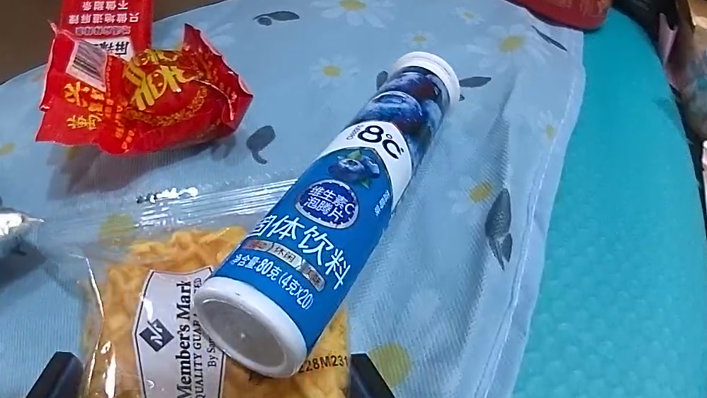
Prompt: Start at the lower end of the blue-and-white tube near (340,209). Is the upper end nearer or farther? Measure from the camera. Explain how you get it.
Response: Ends: upper (437,56); lower (234,359)
Axis, lower to upper (right, down, forward): [0.39, -0.58, 0.72]
Result: farther

